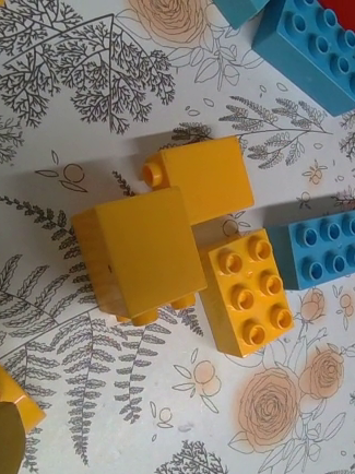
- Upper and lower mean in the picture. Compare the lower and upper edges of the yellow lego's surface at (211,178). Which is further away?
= upper
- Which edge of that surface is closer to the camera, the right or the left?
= left
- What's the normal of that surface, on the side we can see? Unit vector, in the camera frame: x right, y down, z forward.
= (0.45, -0.08, -0.89)
